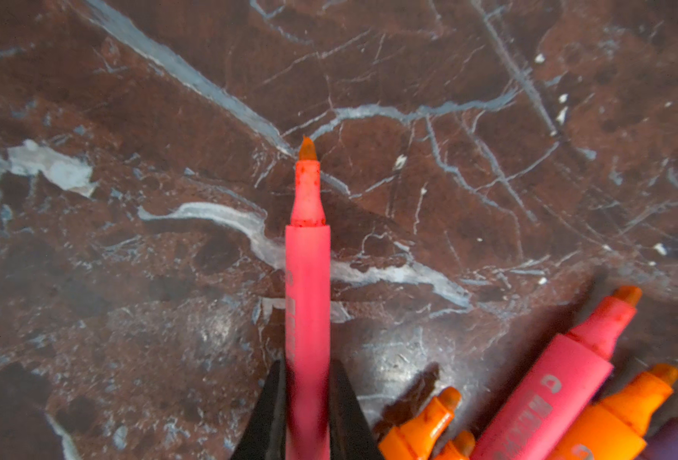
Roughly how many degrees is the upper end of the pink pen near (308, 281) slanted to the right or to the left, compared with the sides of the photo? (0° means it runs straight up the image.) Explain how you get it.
Ends: upper (308, 137); lower (309, 459)
Result: 0°.
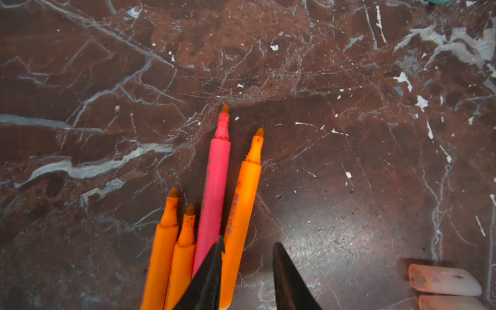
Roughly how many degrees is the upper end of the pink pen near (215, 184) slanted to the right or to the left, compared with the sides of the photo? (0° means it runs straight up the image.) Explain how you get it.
Ends: upper (226, 105); lower (202, 278)
Result: 8° right.
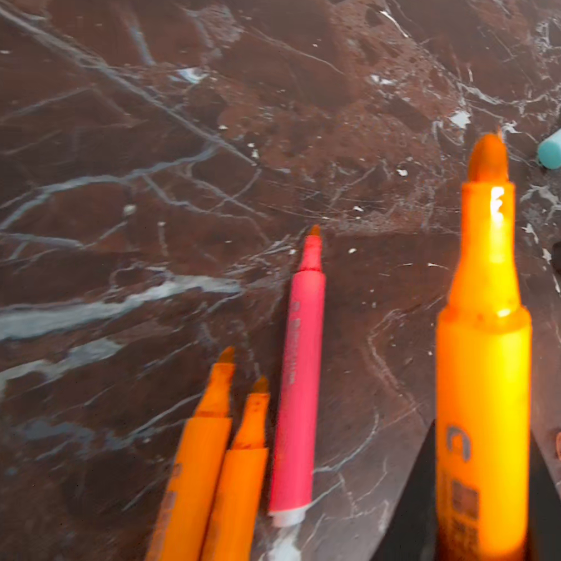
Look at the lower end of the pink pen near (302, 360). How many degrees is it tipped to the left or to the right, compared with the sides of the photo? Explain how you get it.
Ends: lower (288, 526); upper (313, 225)
Result: 5° left.
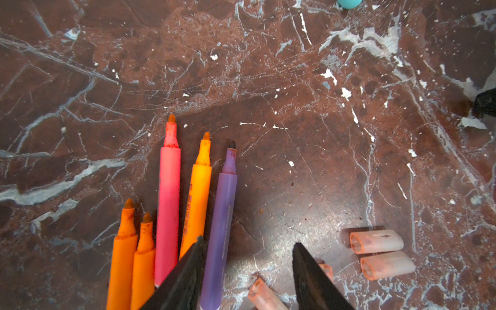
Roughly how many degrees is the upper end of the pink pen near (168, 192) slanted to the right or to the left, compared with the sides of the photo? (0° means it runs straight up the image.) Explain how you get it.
Ends: upper (172, 114); lower (164, 285)
Result: 3° right.
